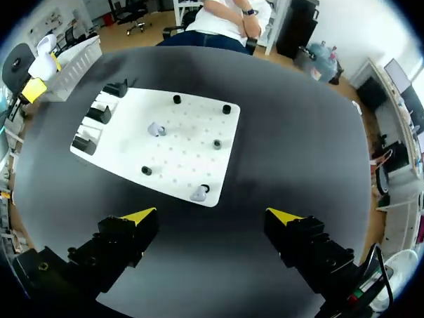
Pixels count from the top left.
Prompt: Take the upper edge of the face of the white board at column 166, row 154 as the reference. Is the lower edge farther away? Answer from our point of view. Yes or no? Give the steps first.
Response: Normal (right, down, forward): (0.04, -0.30, -0.95)
Result: No

